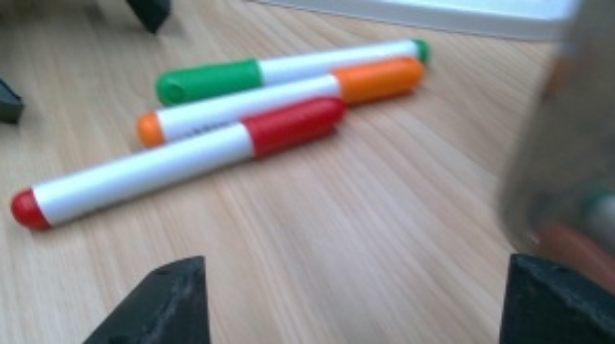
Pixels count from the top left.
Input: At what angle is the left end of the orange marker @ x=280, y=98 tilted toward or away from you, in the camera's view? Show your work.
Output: Ends: left x=137, y=127; right x=423, y=69
Axis, right to left (right, down, forward): (-0.93, 0.23, -0.29)
Result: Toward by 17 degrees
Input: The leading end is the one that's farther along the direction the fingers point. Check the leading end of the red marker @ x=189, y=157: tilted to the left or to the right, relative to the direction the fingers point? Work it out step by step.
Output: Ends: right x=344, y=109; left x=12, y=213
Axis, left to right (right, down, forward): (0.89, -0.31, 0.34)
Fingers: (0.01, -0.14, 0.99)
Result: Right
